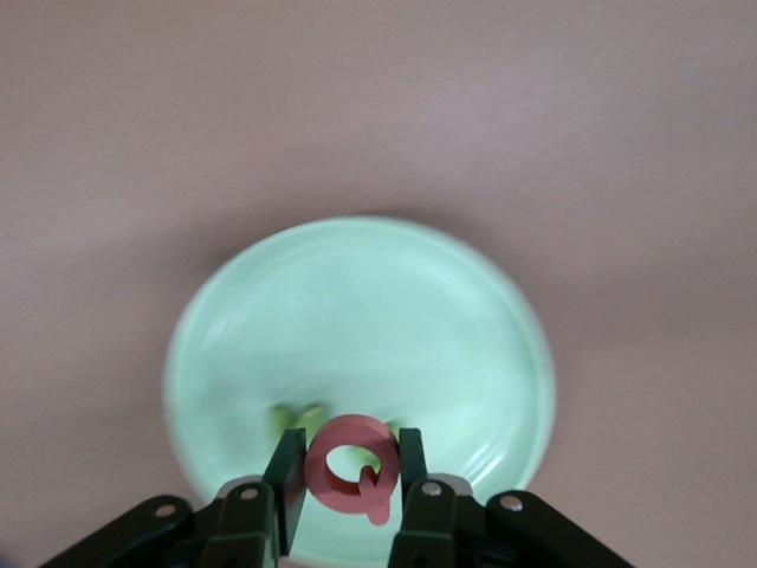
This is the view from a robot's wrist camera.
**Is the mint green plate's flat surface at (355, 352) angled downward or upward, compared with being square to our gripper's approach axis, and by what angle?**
7 degrees downward.

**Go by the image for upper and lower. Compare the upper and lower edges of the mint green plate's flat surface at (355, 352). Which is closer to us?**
The upper edge.

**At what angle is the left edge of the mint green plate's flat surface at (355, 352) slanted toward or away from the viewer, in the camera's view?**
6 degrees away from the viewer.

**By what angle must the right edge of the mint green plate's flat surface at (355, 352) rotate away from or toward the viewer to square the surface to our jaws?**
Turn it 3 degrees away from the viewer.

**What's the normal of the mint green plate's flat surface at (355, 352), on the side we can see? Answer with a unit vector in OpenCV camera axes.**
[-0.04, 0.23, -0.97]

